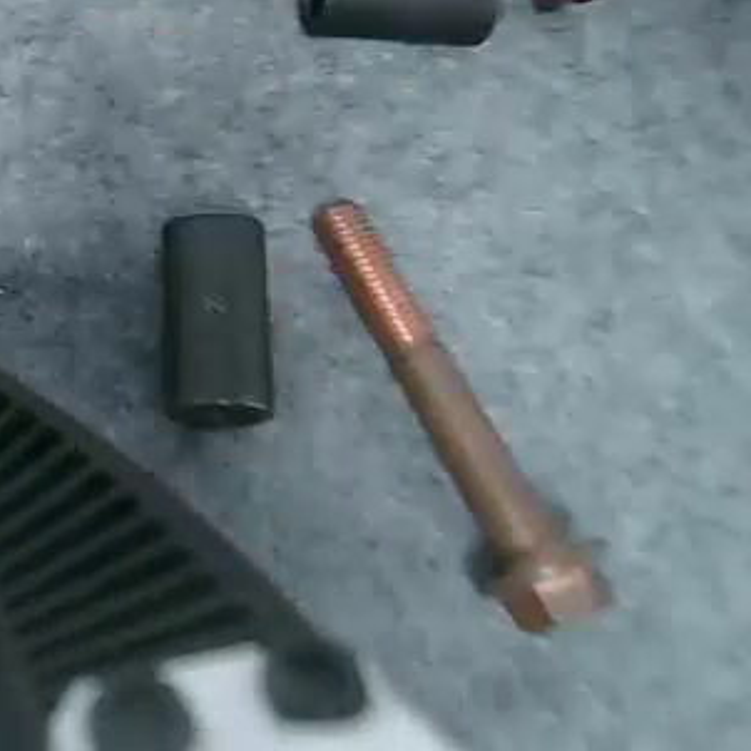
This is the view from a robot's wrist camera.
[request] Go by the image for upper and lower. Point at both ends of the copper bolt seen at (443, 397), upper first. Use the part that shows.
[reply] (328, 202) and (572, 621)
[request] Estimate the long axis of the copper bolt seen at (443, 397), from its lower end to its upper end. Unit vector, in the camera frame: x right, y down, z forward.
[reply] x=-0.45, y=-0.88, z=0.15
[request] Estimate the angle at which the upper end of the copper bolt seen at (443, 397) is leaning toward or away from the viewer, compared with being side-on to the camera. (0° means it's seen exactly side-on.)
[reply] 7 degrees away
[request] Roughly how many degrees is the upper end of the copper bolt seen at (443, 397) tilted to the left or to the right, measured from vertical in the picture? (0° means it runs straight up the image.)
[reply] 30 degrees left
